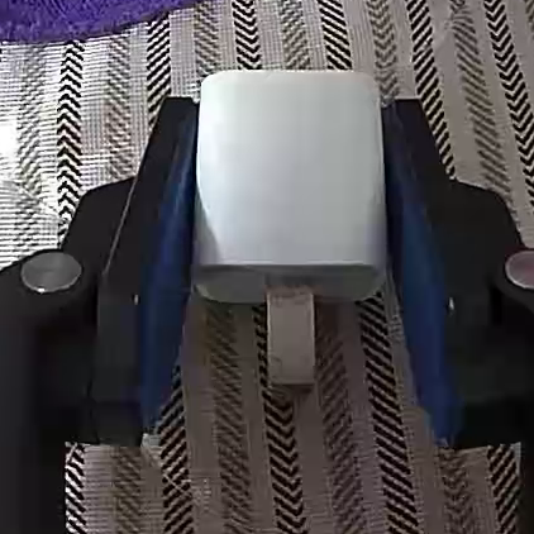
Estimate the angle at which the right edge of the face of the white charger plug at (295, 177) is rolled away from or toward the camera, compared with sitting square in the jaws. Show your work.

Normal (right, down, forward): [-0.08, -0.03, -1.00]
Line between the fingertips: [1.00, 0.01, -0.01]
Result: toward by 4°

